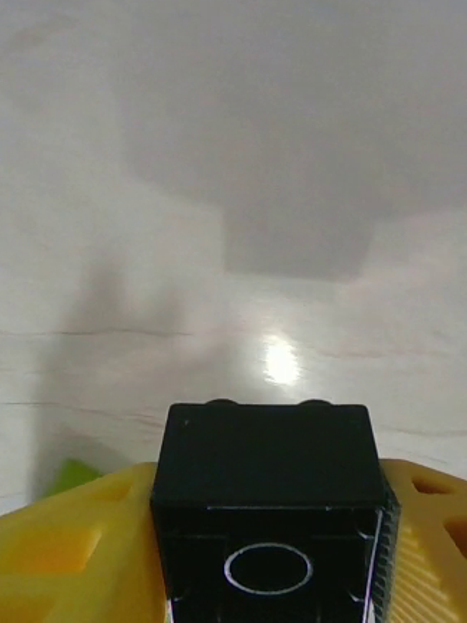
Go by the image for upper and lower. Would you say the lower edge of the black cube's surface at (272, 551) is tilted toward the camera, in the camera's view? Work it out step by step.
Normal (right, down, forward): (-0.04, 0.57, -0.82)
Result: No
